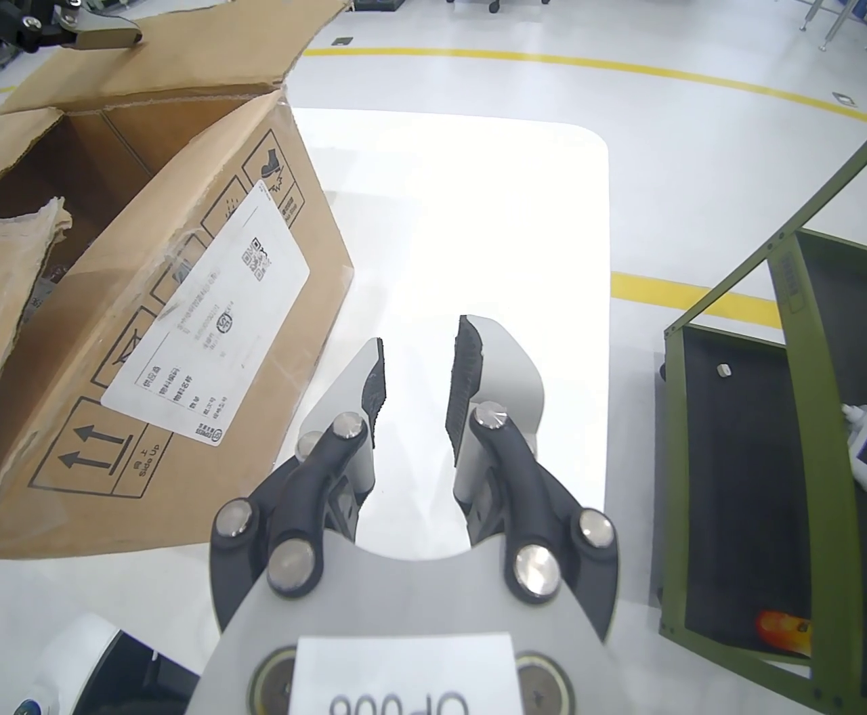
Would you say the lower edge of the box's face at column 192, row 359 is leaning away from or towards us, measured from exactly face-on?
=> Away
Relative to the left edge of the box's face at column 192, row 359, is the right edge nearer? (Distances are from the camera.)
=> No
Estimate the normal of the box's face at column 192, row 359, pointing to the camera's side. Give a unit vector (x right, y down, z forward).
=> (0.97, 0.19, -0.17)
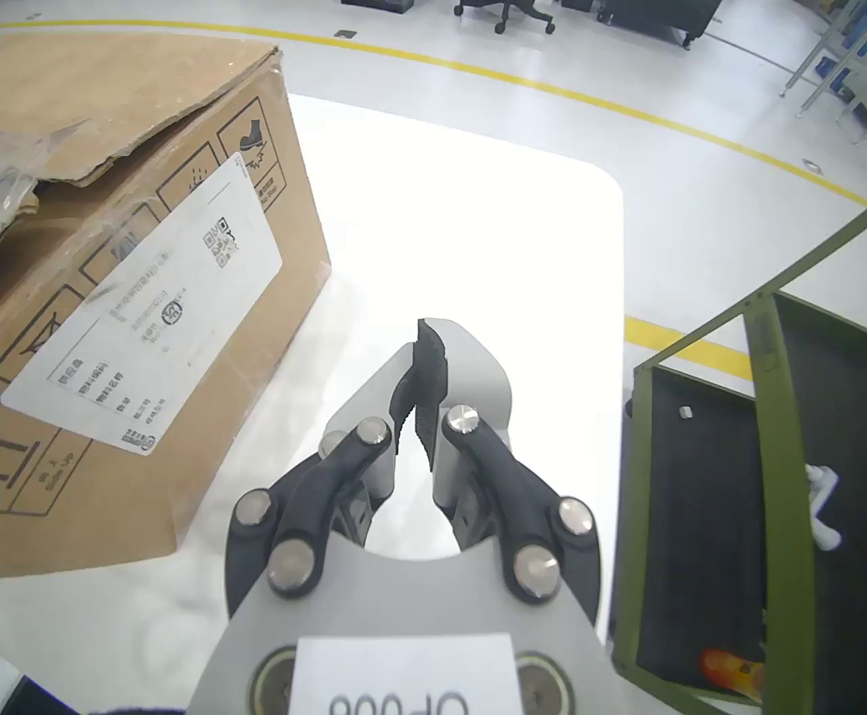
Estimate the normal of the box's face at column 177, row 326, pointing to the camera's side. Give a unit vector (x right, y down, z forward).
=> (0.95, 0.31, -0.07)
